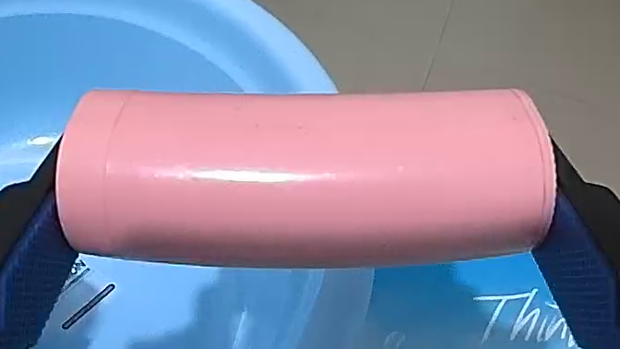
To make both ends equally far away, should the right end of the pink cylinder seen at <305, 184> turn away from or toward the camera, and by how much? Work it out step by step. Ends: right <554, 173>; left <57, 166>
Axis, left to right (right, down, forward): (1.00, 0.01, 0.03)
Result: turn it toward the camera by 1°
